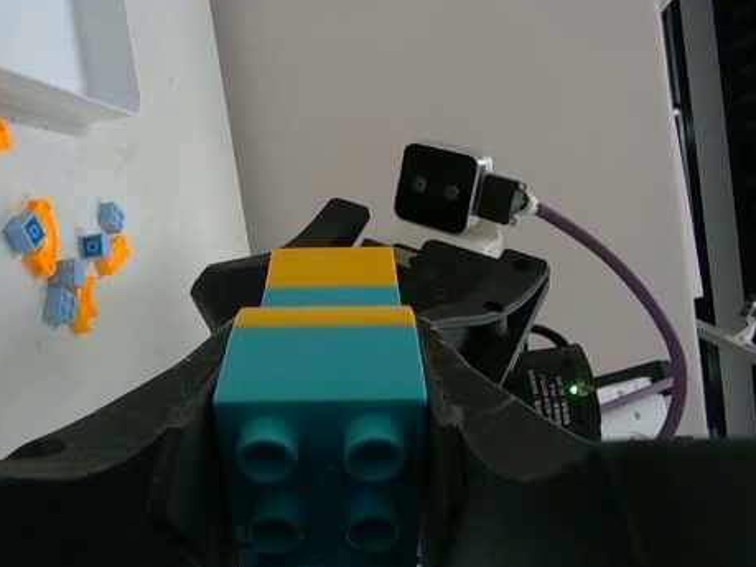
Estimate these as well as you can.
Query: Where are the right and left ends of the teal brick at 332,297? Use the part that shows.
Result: 400,295 and 264,298
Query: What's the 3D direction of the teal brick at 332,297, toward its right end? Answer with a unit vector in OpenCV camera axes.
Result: x=1.00, y=-0.02, z=0.09
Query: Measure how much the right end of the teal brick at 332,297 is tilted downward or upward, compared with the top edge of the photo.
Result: 1 degree up.
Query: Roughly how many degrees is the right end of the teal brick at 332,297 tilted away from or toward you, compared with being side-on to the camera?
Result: 1 degree away.
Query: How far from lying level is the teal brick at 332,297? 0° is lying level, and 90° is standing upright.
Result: 79 degrees.
